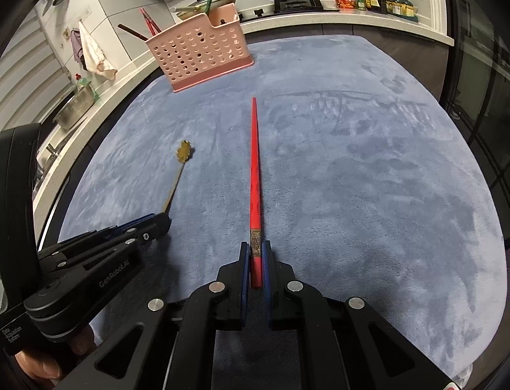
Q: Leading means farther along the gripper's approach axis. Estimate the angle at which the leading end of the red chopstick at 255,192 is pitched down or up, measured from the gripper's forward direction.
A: 39 degrees up
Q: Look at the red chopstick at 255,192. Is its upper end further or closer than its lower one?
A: further
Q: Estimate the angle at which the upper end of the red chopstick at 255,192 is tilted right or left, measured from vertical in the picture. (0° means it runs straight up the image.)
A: 1 degree left
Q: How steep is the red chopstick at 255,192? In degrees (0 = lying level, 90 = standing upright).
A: 4 degrees
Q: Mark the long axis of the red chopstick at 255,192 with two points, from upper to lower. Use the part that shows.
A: 254,97 and 256,288
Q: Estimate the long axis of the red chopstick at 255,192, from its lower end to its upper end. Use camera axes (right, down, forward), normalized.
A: (-0.01, -0.79, 0.61)
